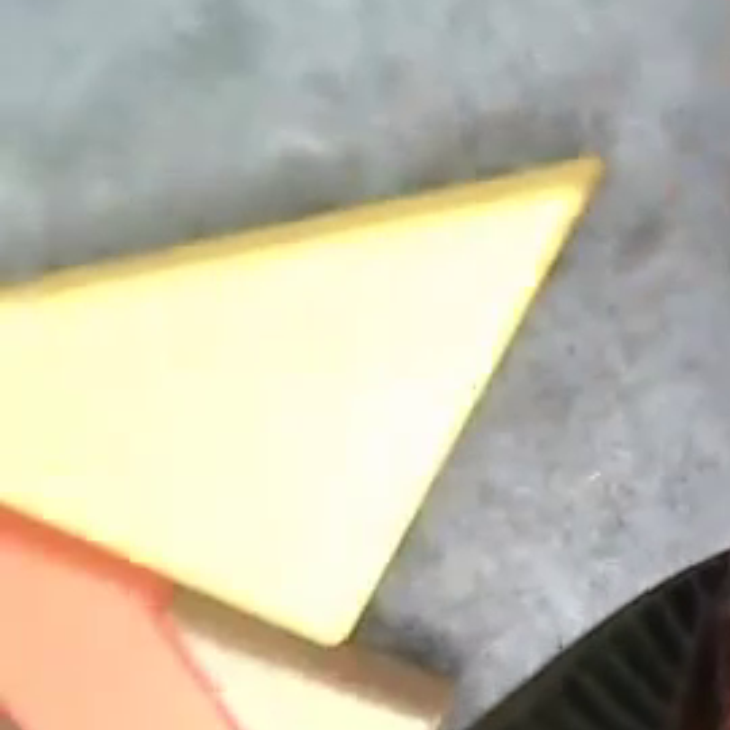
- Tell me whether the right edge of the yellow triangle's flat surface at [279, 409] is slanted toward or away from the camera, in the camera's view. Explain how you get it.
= Normal (right, down, forward): (-0.38, 0.48, -0.79)
Result: Toward
